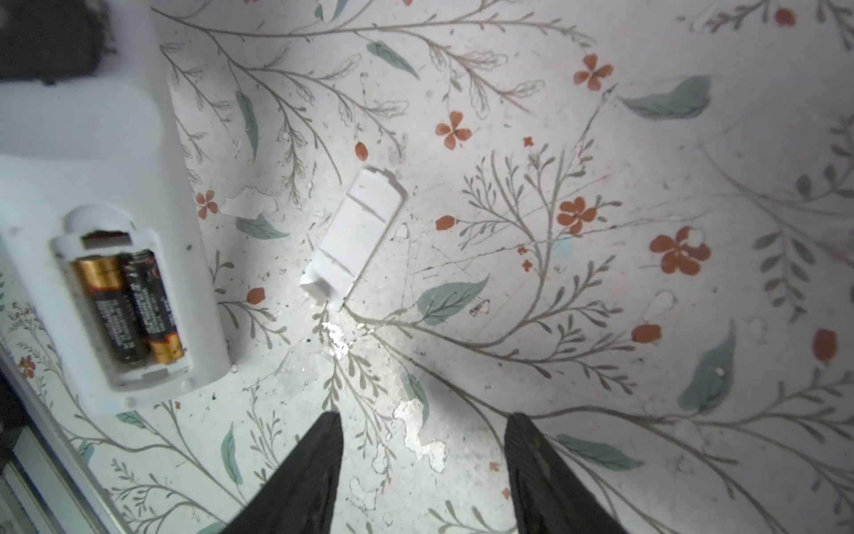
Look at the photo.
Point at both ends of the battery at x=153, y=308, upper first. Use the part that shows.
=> x=134, y=252 and x=171, y=362
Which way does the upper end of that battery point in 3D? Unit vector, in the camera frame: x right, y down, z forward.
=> (0.04, -0.91, -0.41)
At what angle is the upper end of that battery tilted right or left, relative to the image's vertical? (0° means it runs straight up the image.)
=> left by 19°
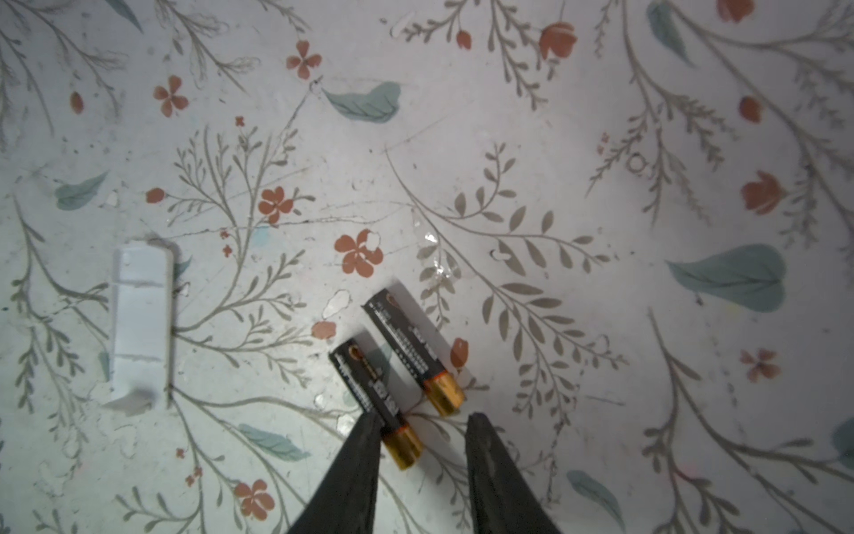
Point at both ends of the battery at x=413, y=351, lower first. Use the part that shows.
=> x=456, y=410 and x=373, y=296
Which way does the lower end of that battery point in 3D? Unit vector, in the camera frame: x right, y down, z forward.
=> (0.63, 0.77, -0.09)
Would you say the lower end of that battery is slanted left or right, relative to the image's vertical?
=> right
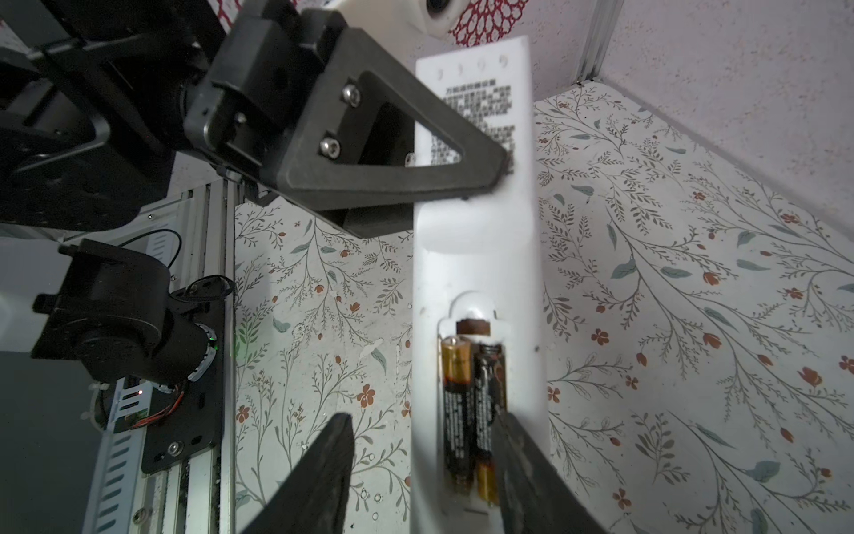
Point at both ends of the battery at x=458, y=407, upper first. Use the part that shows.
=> x=456, y=336 and x=460, y=494
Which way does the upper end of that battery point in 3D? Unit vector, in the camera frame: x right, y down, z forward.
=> (-0.02, -1.00, 0.06)
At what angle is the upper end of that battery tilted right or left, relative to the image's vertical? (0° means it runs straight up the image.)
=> left by 1°
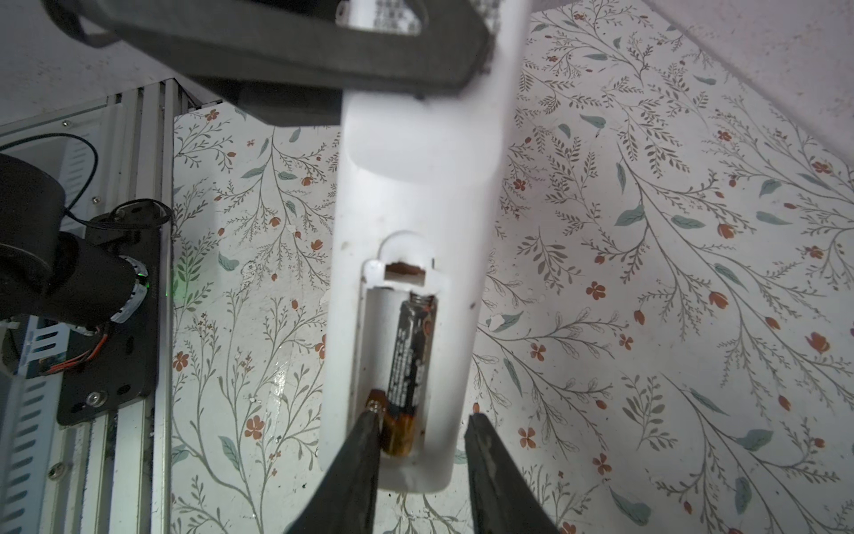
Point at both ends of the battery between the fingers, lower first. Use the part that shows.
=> x=394, y=456 and x=419, y=293
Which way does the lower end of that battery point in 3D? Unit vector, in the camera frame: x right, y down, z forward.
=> (-0.16, 0.98, 0.07)
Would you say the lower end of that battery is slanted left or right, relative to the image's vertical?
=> left
